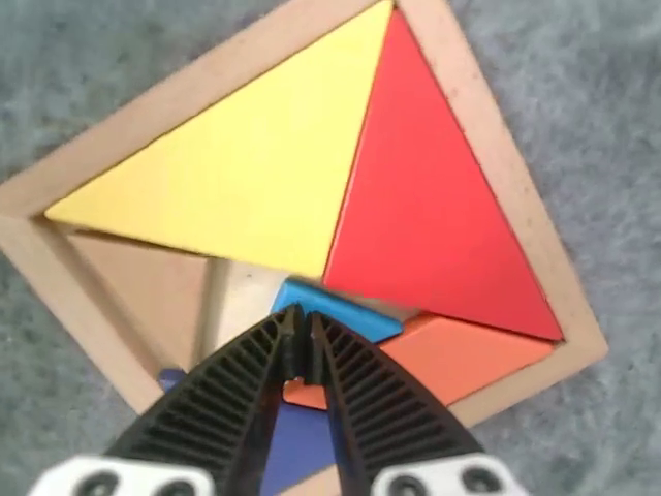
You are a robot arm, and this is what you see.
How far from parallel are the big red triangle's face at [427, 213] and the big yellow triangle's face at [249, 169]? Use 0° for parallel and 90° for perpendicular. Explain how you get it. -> Normal (right, down, forward): (0.05, 0.23, -0.97)
Other normal: (0.05, 0.24, -0.97)
Result: 0 deg
